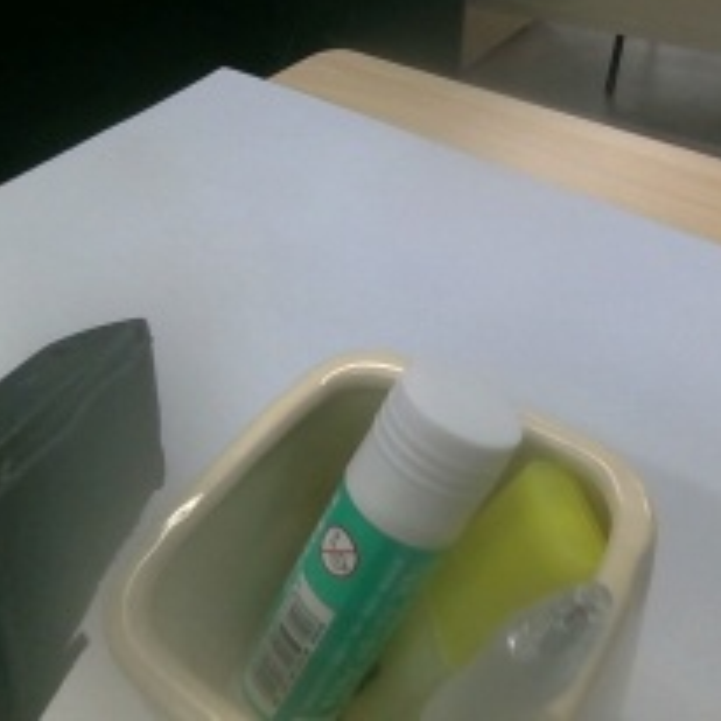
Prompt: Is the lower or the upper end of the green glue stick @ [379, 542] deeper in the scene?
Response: lower

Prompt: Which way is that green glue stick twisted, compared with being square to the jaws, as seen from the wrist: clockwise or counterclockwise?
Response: CW

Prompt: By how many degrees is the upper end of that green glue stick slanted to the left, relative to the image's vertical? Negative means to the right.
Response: -32

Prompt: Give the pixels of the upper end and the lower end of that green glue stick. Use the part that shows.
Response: [476, 386] and [268, 720]

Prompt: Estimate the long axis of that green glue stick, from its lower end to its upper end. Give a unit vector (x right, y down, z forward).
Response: [0.43, -0.79, -0.44]

